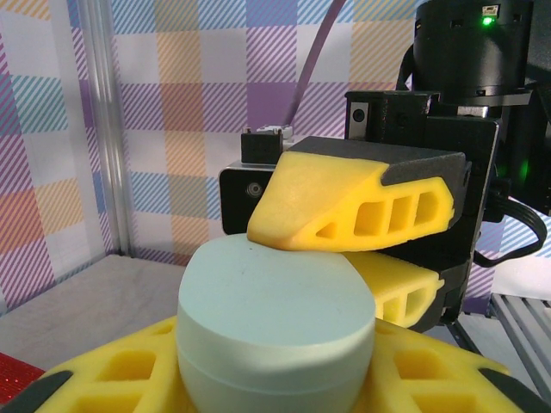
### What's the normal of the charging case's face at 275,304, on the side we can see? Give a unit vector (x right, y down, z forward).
x=0.06, y=-0.94, z=-0.34

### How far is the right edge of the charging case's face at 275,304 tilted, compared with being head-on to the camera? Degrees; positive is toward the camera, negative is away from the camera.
-6

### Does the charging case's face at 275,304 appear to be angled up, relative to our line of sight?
Yes.

